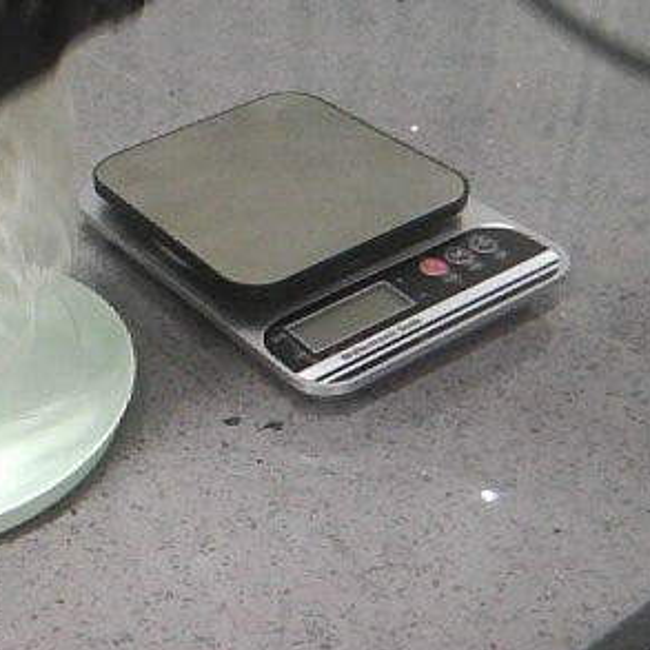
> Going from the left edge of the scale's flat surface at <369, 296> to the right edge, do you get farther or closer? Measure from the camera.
Farther
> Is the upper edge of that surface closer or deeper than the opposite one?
Deeper
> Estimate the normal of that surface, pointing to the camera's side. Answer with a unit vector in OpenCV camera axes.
x=0.10, y=-0.74, z=-0.66
